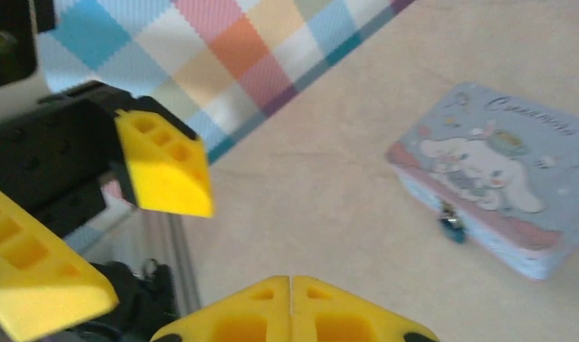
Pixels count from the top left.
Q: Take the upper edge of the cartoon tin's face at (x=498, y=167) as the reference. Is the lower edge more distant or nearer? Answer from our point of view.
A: nearer
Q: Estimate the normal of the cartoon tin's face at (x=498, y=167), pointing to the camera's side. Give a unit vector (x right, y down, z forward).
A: [-0.51, -0.54, -0.67]
